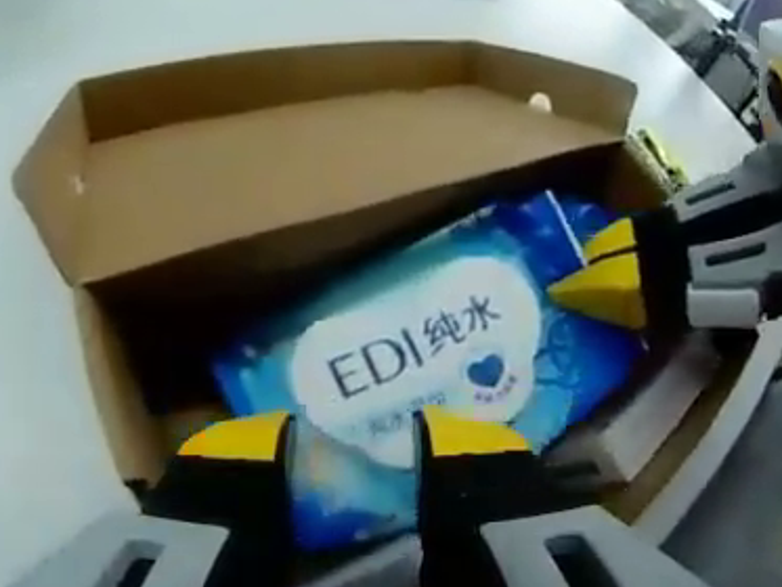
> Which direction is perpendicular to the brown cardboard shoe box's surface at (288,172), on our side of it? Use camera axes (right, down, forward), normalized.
(0.05, -0.77, -0.64)
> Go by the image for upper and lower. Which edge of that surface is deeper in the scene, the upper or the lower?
The upper edge
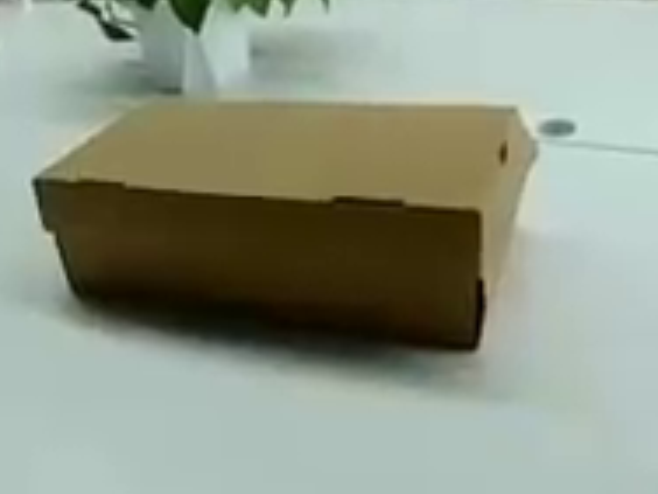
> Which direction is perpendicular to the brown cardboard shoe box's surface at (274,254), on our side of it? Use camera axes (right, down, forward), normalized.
(-0.34, 0.50, -0.80)
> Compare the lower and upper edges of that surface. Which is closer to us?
The upper edge
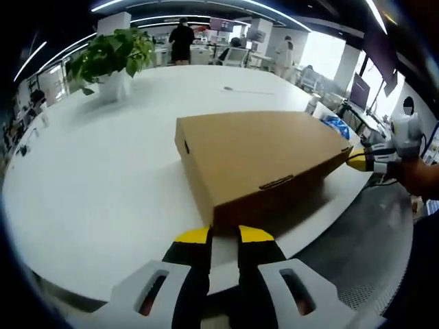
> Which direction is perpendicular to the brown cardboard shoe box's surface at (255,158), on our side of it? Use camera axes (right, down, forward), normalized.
(0.06, -0.71, -0.70)
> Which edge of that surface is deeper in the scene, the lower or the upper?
The upper edge
